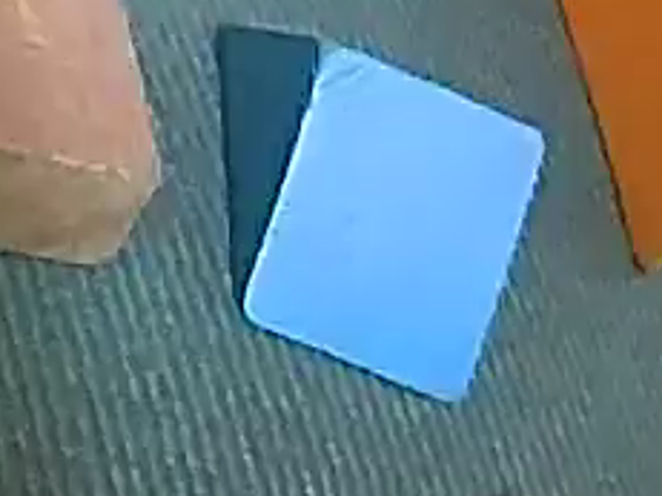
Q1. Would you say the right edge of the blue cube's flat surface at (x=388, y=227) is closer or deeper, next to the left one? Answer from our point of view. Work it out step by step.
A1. Normal (right, down, forward): (0.42, 0.21, -0.88)
Result: deeper

